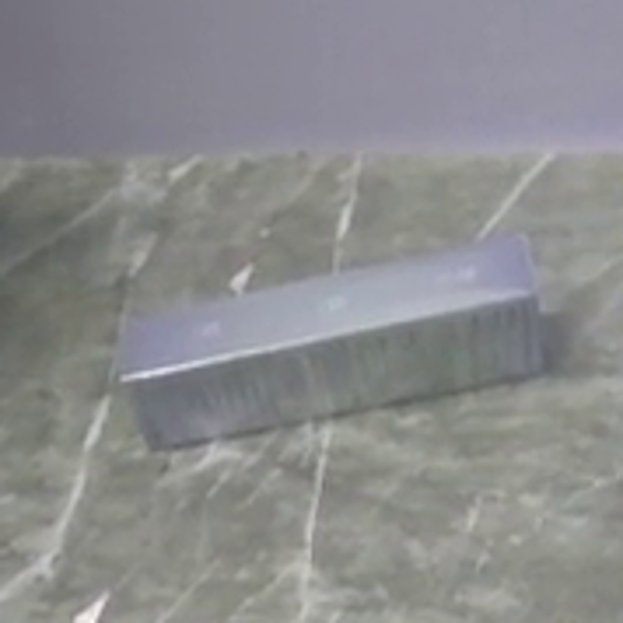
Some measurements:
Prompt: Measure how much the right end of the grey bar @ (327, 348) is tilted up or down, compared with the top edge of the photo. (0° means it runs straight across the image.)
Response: up by 12 degrees

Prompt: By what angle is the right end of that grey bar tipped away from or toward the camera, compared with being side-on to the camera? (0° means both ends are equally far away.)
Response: toward the camera by 4 degrees

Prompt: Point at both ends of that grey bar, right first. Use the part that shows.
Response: (540, 301) and (123, 393)

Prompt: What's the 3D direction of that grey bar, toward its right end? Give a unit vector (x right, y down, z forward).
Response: x=0.98, y=-0.20, z=-0.07

